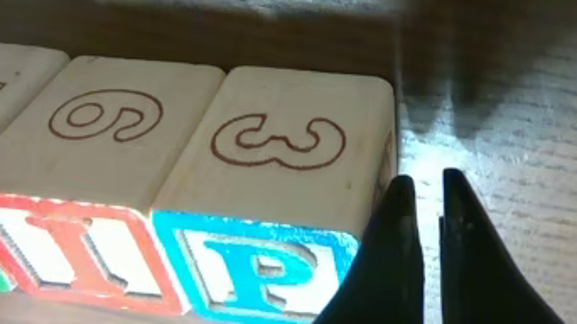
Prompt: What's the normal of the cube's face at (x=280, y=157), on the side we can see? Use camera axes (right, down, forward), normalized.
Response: [-0.13, -0.62, -0.77]

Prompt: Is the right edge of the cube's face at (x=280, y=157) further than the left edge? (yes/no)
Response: No

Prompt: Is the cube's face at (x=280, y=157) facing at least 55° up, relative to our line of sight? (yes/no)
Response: No

